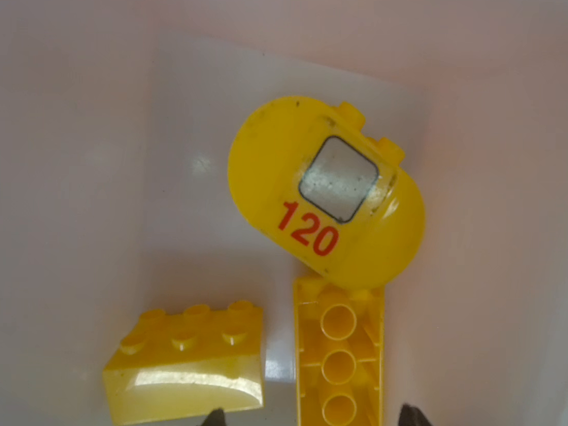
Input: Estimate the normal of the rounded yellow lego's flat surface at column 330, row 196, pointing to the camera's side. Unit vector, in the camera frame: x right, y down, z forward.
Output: (0.04, 0.20, -0.98)
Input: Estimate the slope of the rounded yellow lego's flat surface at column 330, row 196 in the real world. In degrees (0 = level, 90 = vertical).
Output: 1°
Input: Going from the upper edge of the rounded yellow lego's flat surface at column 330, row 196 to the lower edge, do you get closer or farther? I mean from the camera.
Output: farther
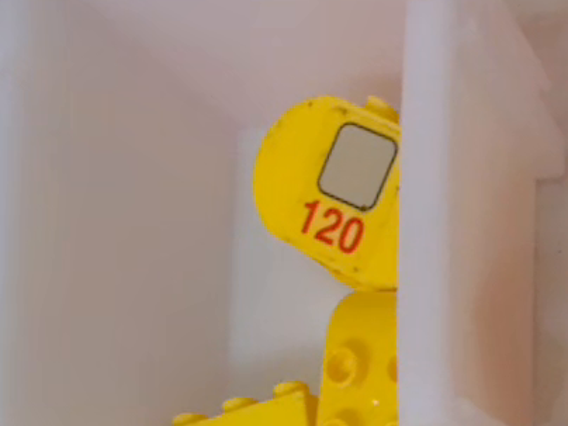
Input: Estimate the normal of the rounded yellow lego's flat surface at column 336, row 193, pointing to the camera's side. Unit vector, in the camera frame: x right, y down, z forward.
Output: (-0.54, -0.35, -0.76)
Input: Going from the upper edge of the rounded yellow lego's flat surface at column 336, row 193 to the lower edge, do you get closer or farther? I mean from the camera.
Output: closer
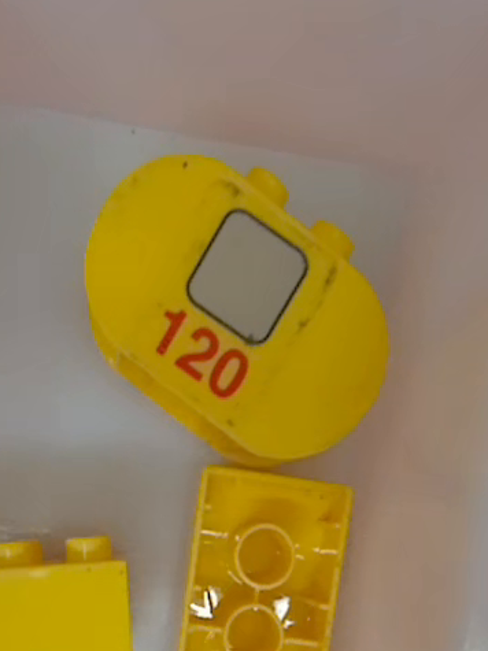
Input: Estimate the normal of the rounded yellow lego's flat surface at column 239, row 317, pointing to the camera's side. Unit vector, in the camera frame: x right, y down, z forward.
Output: (0.14, -0.18, -0.97)
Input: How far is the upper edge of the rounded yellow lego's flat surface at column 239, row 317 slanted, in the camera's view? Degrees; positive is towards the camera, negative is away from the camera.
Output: -11
